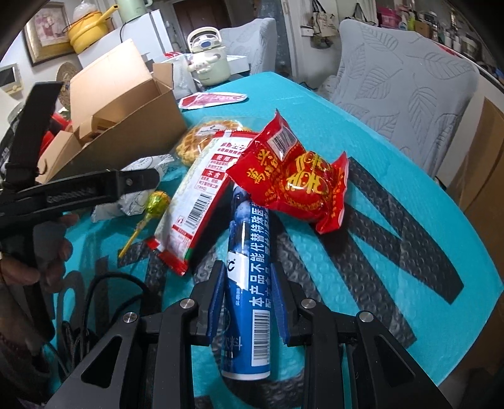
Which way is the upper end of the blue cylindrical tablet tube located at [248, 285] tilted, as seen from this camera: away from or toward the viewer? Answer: away
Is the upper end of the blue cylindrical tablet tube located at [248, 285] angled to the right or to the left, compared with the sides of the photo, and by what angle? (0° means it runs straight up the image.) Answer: right by 1 degree
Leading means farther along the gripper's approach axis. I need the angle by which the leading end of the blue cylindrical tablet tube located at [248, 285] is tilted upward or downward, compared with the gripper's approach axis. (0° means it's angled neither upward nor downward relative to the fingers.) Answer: up by 39 degrees
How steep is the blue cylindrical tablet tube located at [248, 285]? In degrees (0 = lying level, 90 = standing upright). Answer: 2 degrees
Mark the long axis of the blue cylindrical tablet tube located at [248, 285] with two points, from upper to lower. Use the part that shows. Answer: [249, 186] and [245, 381]
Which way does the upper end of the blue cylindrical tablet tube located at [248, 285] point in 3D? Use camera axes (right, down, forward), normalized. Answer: x=0.01, y=-0.77, z=0.64
